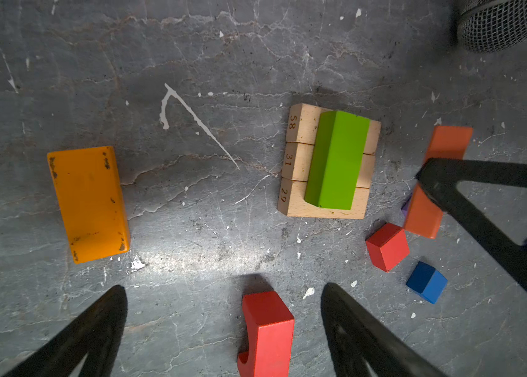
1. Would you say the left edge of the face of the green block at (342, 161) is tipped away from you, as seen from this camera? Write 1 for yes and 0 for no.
0
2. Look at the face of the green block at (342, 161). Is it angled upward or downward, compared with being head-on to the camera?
down
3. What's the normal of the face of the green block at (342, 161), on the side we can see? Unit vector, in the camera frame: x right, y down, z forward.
[0.44, 0.20, -0.88]
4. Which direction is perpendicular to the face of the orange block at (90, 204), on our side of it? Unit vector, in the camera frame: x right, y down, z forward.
[0.45, 0.21, -0.87]
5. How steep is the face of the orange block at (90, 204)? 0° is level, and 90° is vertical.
0 degrees
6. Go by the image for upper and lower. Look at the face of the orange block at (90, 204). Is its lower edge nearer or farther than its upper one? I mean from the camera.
farther
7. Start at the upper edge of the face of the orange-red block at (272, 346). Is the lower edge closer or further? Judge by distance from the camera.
further
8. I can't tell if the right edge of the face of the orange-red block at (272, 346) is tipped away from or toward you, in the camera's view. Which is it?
away
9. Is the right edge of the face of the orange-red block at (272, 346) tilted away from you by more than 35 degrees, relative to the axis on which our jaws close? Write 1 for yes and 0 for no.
0
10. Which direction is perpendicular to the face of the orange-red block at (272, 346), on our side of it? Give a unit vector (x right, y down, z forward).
[0.45, 0.21, -0.87]
